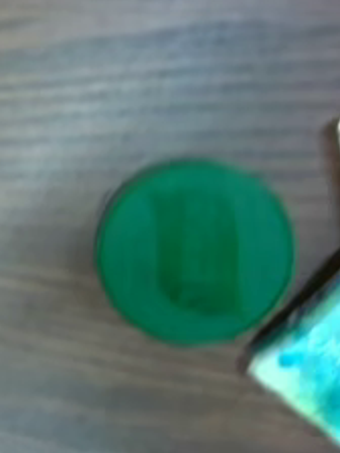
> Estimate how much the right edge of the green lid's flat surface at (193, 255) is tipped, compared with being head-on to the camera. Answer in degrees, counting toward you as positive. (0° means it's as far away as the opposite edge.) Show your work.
Normal (right, down, forward): [0.09, 0.08, -0.99]
Result: -7
